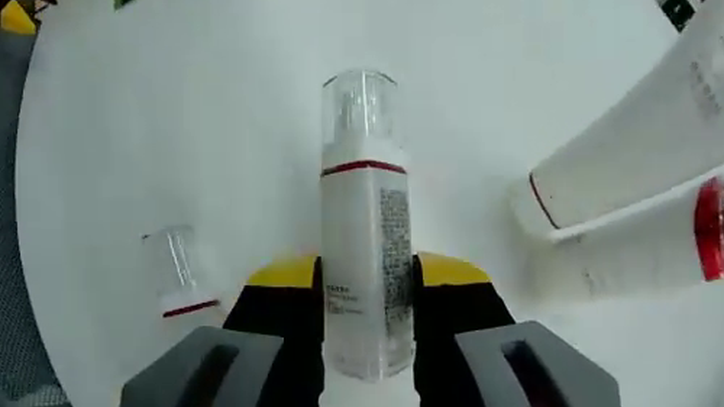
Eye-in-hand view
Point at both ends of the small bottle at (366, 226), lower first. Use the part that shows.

(373, 380) and (360, 70)

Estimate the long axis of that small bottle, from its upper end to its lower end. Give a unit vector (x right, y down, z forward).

(0.04, 1.00, -0.06)

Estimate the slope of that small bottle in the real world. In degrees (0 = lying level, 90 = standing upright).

8°

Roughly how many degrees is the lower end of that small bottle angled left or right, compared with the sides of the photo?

right by 2°

